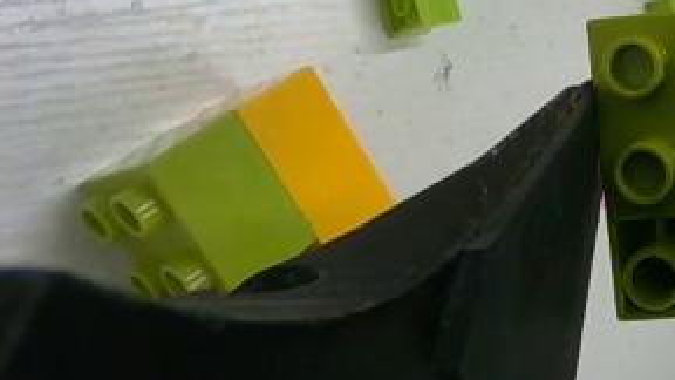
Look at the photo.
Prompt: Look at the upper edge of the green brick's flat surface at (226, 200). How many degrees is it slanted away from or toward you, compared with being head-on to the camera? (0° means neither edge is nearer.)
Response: away by 4°

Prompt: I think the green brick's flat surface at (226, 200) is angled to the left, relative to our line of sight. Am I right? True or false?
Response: false

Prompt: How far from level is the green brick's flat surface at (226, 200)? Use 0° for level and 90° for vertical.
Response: 1°

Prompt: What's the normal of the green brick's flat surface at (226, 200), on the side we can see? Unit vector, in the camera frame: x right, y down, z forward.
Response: (0.49, -0.08, -0.87)

